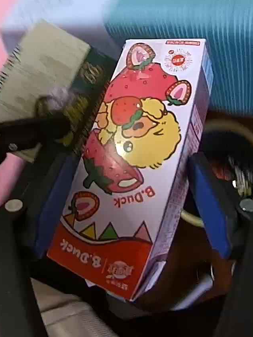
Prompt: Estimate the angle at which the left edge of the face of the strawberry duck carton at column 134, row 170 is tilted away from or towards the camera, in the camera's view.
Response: away by 20 degrees

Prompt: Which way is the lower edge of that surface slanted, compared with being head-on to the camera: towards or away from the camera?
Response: towards

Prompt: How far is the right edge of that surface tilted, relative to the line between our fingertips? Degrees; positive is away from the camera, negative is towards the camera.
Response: -21

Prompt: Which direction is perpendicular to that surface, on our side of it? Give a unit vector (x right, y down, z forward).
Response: x=-0.37, y=-0.21, z=-0.90

